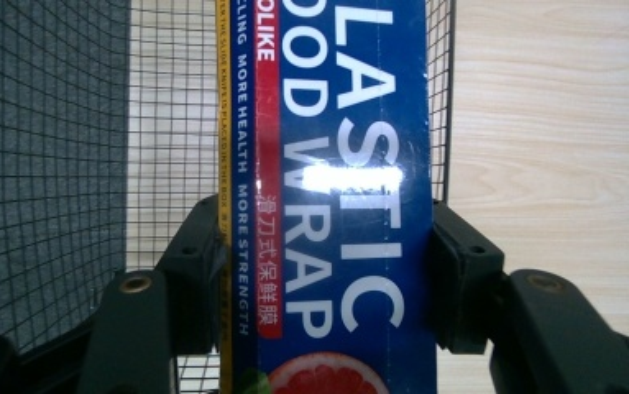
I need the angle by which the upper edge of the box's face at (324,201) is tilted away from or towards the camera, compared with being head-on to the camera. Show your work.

Normal (right, down, forward): x=0.24, y=-0.06, z=-0.97
Result: 3 degrees away

